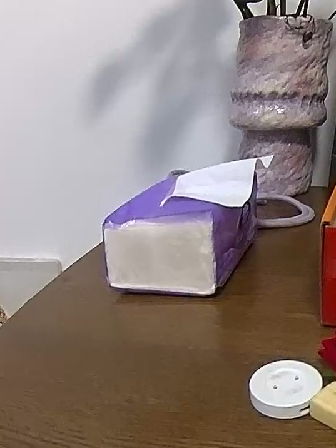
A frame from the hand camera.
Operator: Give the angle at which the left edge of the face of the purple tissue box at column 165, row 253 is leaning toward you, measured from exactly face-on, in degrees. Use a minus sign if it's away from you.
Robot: -24
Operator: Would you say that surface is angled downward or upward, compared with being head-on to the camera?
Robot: down
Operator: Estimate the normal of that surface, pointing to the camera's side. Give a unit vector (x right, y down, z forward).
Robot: [-0.39, 0.30, -0.87]
